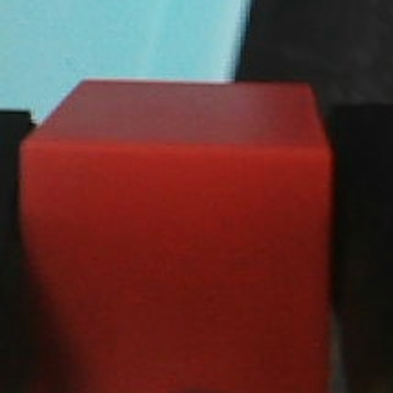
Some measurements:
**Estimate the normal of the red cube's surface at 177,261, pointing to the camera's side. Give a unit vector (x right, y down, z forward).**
x=0.08, y=0.37, z=-0.92

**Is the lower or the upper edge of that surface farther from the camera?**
the lower edge

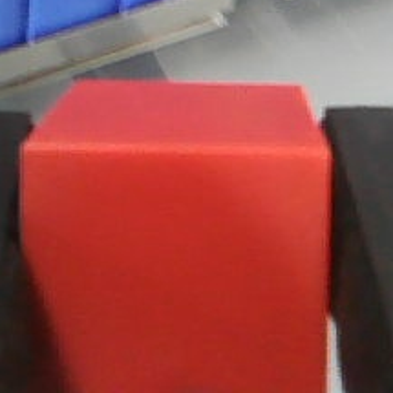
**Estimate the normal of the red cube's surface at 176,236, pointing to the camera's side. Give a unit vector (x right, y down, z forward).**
x=0.11, y=0.58, z=-0.81

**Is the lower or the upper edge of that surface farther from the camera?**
the lower edge

